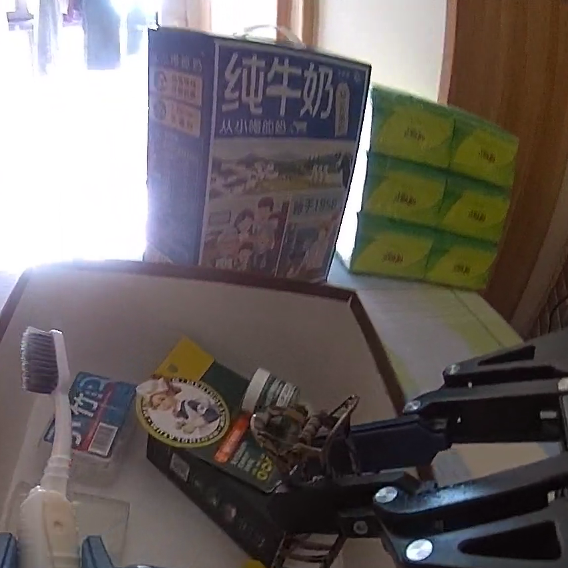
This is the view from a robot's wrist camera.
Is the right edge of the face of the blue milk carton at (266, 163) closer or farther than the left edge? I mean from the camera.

Farther

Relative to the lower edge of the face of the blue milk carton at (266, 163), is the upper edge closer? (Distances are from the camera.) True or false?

True

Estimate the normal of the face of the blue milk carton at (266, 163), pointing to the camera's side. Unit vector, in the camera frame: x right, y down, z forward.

[0.66, 0.49, -0.56]

